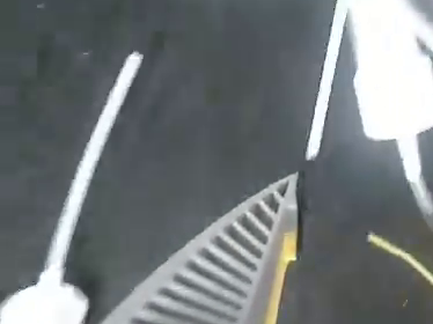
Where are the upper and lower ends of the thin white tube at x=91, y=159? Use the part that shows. x=133, y=51 and x=45, y=279
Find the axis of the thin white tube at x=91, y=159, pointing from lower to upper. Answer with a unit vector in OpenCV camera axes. [0.36, -0.81, -0.47]
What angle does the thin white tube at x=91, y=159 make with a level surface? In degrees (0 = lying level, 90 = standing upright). 0 deg
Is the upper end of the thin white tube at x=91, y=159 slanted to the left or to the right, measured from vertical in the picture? Right
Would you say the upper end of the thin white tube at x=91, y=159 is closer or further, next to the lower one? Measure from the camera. Closer
